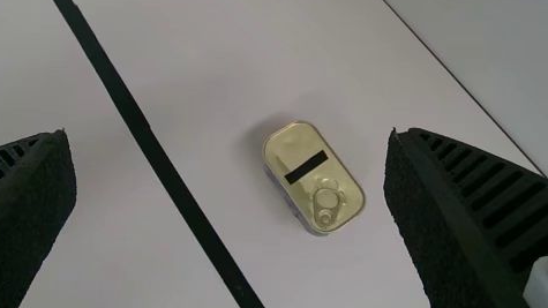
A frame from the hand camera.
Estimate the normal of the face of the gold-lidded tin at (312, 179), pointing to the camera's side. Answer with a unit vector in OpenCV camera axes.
x=0.03, y=-0.28, z=-0.96
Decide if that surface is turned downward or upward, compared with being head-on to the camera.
up
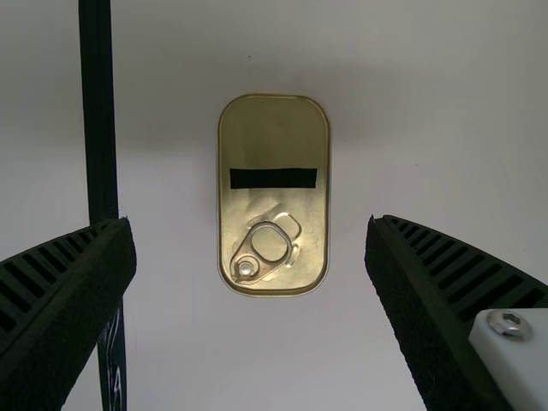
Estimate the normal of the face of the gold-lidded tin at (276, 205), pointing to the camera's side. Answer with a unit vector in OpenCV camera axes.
x=0.03, y=0.09, z=-1.00
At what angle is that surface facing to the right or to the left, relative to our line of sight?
right by 2°
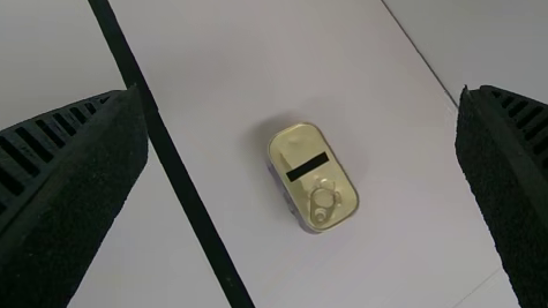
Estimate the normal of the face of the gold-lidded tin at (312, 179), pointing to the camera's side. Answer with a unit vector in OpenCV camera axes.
x=0.05, y=-0.26, z=-0.97
